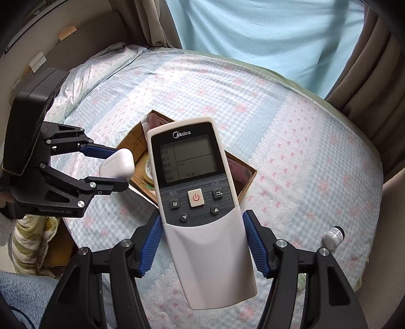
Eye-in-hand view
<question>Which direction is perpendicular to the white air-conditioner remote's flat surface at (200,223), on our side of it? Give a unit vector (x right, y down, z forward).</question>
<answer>(0.00, -0.27, -0.96)</answer>
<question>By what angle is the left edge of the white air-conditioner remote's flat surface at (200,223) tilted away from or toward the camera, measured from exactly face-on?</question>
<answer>0°</answer>
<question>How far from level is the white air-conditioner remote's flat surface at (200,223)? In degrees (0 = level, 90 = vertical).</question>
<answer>11°</answer>
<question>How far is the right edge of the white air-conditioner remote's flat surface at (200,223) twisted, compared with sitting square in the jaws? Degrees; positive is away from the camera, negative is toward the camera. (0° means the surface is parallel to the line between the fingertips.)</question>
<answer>0</answer>
